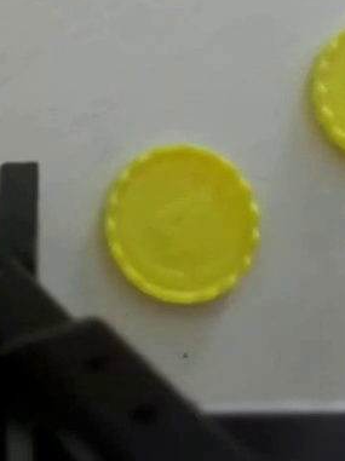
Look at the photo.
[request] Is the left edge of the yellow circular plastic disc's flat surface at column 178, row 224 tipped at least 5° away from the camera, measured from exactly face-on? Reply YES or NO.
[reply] NO
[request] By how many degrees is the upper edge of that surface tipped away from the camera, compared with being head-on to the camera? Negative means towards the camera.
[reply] 2
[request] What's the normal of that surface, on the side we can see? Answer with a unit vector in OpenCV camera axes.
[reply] x=0.25, y=-0.02, z=-0.97
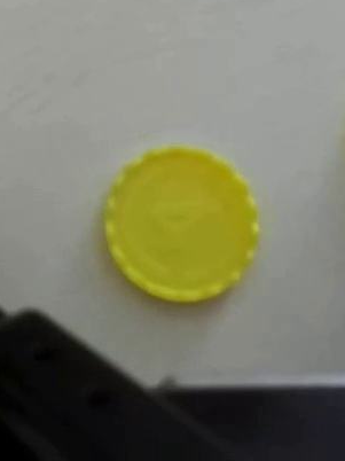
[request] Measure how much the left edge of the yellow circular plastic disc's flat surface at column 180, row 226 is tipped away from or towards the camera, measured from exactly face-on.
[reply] 10° towards the camera
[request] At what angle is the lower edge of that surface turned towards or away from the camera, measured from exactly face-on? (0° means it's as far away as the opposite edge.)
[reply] 4° towards the camera
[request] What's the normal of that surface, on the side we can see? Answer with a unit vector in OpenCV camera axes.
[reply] x=0.16, y=-0.07, z=-0.98
